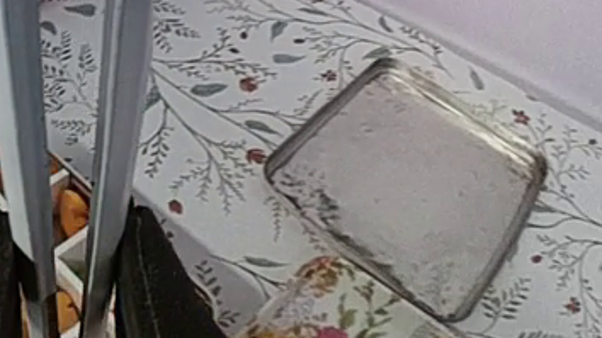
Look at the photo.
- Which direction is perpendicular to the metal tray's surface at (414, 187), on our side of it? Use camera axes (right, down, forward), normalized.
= [0.23, -0.58, -0.78]
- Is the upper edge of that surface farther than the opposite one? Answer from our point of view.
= yes
